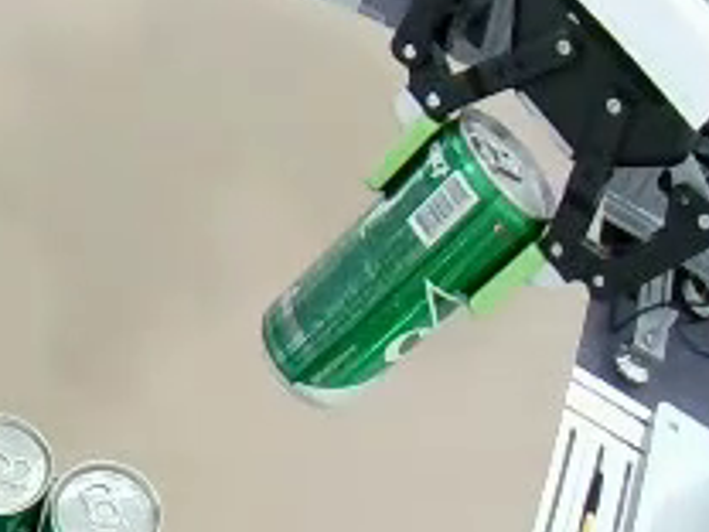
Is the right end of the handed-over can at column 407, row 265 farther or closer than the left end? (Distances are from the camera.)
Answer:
closer
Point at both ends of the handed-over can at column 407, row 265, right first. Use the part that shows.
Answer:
column 523, row 146 and column 286, row 382
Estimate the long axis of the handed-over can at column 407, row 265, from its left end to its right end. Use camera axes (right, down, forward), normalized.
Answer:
x=0.62, y=-0.60, z=-0.50
